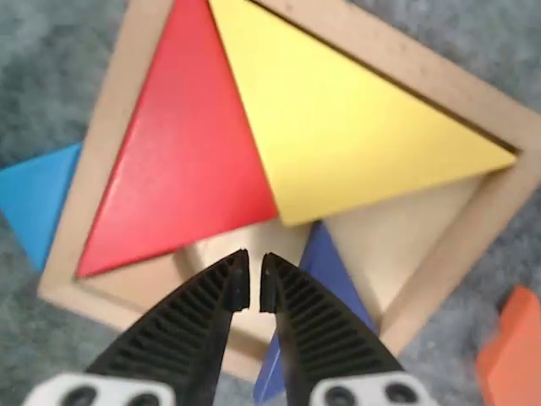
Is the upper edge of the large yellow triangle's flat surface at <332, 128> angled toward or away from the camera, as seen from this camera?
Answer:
Toward the camera.
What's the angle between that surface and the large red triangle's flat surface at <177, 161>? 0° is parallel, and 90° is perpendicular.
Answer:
1 deg.
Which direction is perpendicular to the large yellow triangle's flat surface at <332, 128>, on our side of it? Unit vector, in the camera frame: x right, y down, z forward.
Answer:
[-0.03, 0.37, -0.93]
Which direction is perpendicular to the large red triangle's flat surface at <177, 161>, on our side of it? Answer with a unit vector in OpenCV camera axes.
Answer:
[-0.02, 0.36, -0.93]
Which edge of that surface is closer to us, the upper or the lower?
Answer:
The upper edge.
